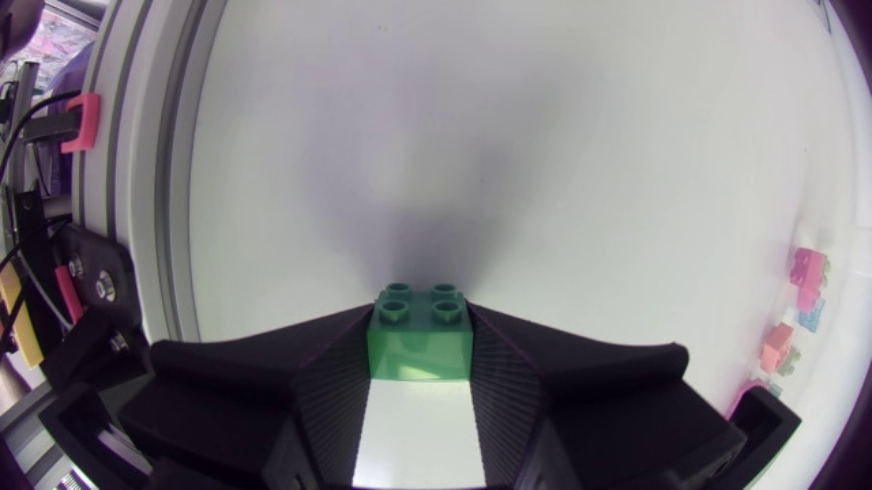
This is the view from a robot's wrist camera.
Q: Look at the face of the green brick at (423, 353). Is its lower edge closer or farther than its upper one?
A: farther
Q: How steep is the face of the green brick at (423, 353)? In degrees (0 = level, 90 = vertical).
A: 2 degrees
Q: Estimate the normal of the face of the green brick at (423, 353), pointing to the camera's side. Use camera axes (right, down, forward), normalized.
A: (0.02, 0.20, -0.98)
